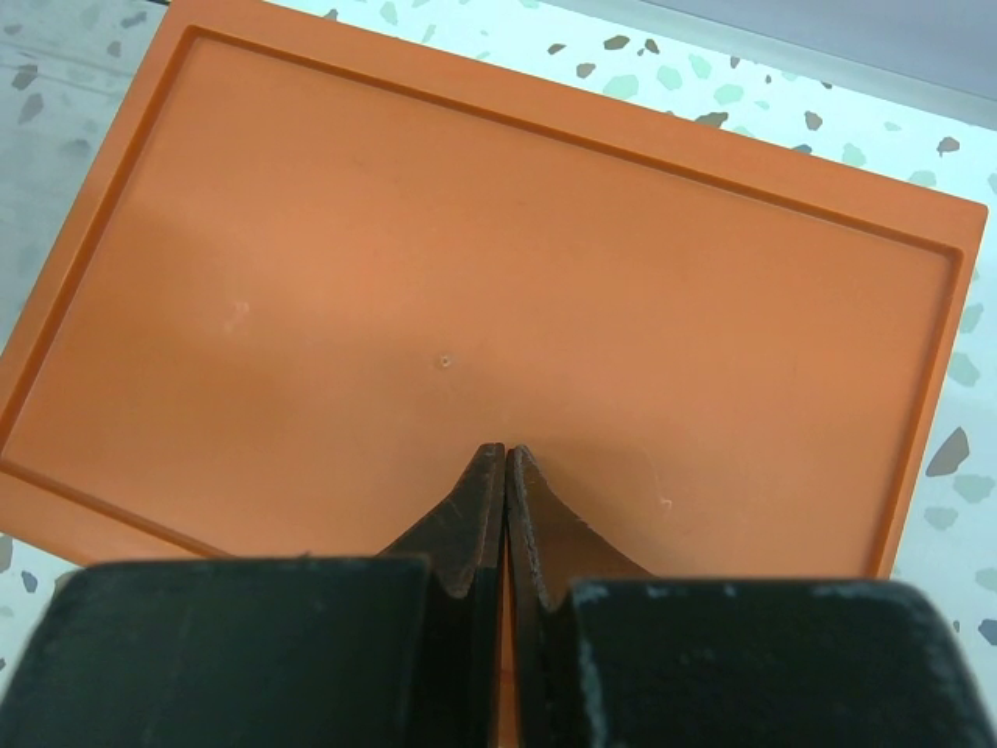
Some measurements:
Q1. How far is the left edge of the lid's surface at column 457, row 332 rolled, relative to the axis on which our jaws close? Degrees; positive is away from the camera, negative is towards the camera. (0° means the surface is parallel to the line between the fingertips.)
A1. 3

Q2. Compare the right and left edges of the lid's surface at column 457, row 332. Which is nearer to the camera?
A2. Right.

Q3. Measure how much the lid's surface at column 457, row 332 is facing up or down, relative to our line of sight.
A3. 13 degrees up.

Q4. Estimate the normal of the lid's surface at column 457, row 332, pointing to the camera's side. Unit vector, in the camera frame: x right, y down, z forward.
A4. [-0.08, -0.16, -0.98]

